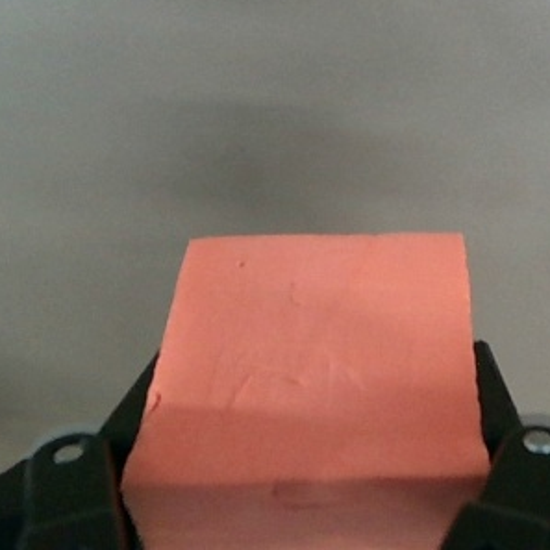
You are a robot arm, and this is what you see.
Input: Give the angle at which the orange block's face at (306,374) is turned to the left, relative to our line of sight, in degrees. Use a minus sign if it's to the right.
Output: 4
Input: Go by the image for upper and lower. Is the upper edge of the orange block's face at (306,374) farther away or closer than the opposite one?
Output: farther away
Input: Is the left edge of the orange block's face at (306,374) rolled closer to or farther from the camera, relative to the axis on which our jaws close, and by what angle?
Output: closer by 1 degree
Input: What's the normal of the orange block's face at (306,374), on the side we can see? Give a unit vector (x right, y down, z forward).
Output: [-0.08, -0.72, -0.69]
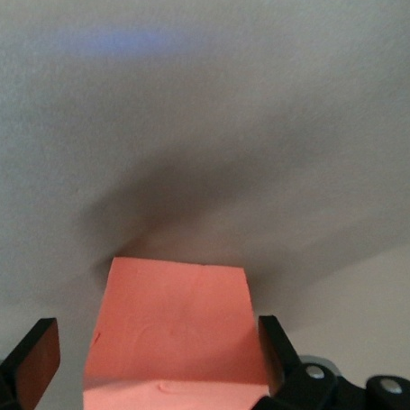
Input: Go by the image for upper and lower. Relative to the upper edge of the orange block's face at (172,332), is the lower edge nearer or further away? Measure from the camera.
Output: nearer
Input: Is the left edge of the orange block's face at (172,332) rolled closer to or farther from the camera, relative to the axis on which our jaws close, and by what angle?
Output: closer by 7 degrees
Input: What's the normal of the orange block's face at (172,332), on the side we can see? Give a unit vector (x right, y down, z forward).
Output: [0.15, -0.83, -0.54]
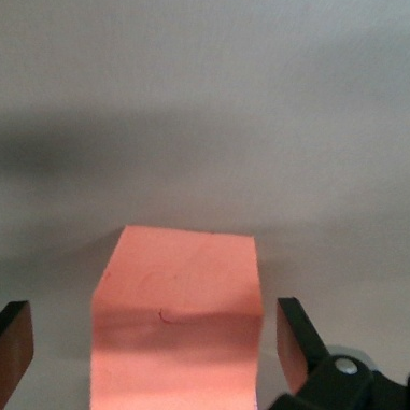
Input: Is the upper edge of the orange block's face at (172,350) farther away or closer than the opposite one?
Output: closer
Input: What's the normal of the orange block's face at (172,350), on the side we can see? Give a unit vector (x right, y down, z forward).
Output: [0.00, 0.29, -0.96]
